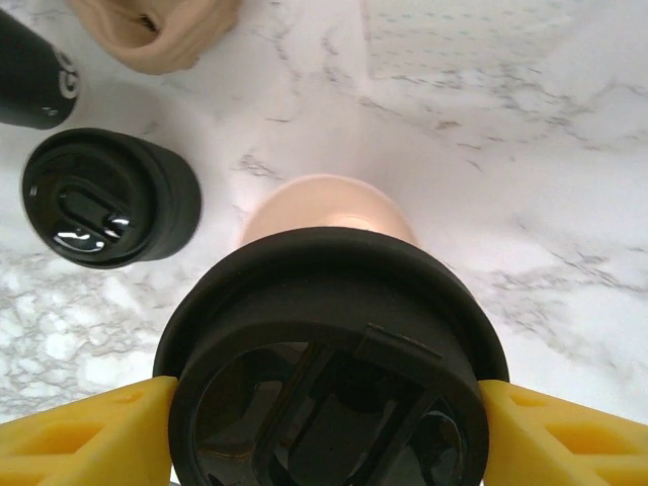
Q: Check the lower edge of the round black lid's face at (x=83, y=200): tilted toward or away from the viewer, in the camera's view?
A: Away.
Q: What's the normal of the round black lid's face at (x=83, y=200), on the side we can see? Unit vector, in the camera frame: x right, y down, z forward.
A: [-0.01, 0.22, -0.98]
